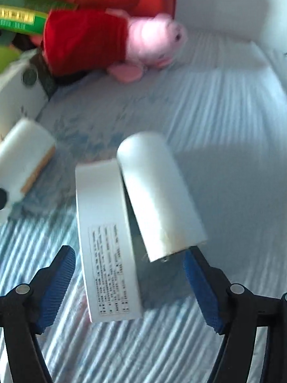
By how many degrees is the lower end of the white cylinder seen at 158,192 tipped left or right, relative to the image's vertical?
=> right by 19°
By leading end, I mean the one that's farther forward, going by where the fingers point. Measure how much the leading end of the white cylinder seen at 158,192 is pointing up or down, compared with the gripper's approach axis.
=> up by 52°
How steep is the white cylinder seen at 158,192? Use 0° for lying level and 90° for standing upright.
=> 1°
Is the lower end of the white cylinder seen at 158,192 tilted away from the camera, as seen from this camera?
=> nope
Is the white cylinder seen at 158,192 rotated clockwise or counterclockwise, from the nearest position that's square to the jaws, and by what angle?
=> counterclockwise by 19°
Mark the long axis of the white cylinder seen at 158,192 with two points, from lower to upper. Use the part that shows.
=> 178,252 and 136,133
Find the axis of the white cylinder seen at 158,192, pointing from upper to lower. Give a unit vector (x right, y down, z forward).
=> (0.29, 0.88, -0.38)
